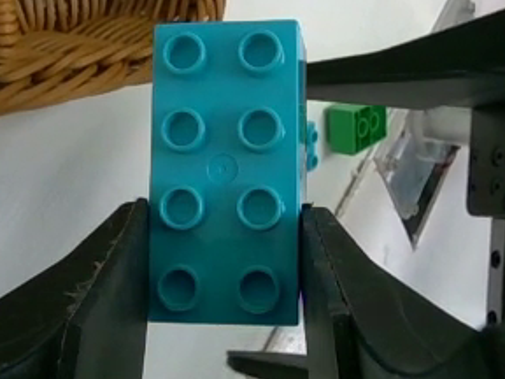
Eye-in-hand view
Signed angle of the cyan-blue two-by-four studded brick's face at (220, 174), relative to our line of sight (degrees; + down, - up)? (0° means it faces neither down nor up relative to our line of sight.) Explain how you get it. Normal (right, down, forward): (-0.06, 0.02, -1.00)
Result: 0
